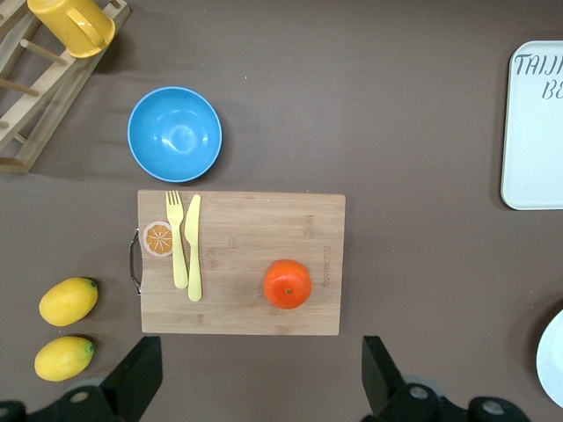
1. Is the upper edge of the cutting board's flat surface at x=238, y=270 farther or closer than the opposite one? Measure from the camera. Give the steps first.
Normal (right, down, forward): (0.02, 0.11, -0.99)
Result: Closer
